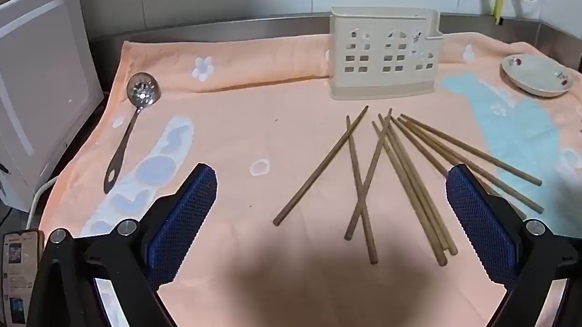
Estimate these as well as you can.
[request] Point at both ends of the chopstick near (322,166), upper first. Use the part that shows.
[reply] (368,106) and (274,224)
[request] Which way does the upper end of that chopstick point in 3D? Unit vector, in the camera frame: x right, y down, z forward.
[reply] x=0.56, y=-0.61, z=0.55
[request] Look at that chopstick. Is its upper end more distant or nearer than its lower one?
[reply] More distant.
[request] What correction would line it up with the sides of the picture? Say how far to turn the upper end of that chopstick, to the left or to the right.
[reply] Turn it left by 39 deg.
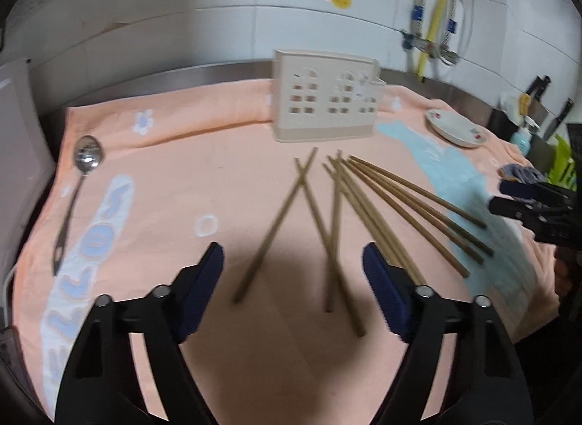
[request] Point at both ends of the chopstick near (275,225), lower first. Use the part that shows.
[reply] (234,303) and (317,147)
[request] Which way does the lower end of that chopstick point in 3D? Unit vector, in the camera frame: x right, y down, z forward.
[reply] x=-0.33, y=0.67, z=-0.67
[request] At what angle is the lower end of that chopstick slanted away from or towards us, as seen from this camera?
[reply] Towards by 44 deg.
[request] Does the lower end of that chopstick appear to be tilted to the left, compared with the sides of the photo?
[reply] Yes.
